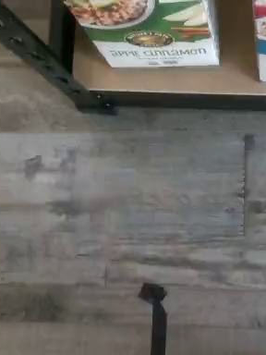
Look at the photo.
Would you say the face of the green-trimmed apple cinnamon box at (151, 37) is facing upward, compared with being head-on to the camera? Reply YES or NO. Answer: NO
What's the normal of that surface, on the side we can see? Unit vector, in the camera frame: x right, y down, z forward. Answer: [-0.01, 0.98, -0.18]
